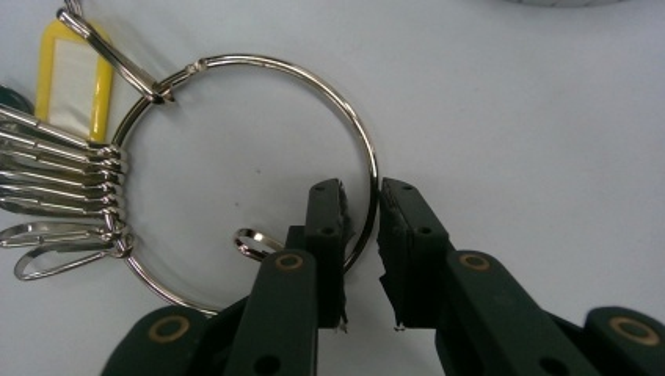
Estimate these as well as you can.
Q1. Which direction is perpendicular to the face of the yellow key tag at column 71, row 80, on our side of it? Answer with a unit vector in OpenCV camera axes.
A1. (0.00, 0.17, -0.98)

